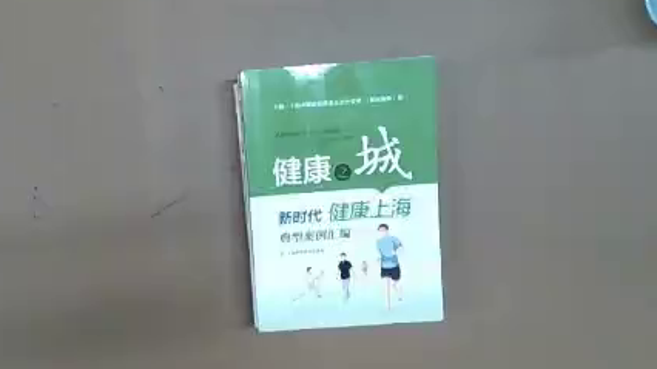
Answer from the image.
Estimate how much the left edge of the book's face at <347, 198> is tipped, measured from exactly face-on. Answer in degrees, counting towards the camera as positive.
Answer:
11
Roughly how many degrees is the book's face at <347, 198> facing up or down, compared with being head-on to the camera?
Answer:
Down by 6 deg.
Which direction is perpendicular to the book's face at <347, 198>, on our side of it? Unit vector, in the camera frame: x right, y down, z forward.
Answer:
(0.17, 0.08, -0.98)
